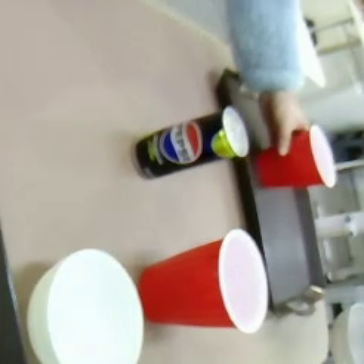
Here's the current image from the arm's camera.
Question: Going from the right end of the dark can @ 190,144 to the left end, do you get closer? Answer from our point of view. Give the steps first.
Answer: Ends: left 134,160; right 246,130
Axis, right to left (right, down, forward): (-0.86, 0.22, 0.47)
Result: nope

